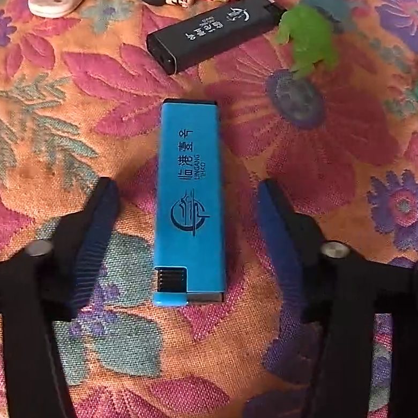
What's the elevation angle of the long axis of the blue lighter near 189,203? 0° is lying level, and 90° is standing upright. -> 1°
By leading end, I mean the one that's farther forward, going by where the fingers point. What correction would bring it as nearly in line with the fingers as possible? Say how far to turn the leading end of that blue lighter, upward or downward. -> turn it down by 37°
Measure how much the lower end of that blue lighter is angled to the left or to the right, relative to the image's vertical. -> 0°
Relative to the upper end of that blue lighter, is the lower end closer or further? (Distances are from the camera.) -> closer
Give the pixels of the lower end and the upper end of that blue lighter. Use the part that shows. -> 188,306 and 190,99
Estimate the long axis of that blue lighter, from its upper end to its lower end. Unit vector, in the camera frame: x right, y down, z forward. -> [0.02, 0.95, -0.32]
